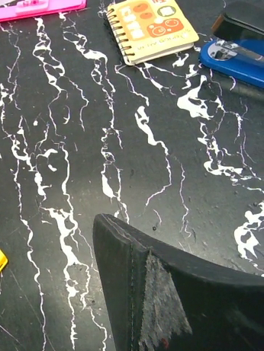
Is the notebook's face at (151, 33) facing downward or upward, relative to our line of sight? Upward
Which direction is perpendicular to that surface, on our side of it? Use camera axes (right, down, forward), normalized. x=0.05, y=-0.43, z=-0.90
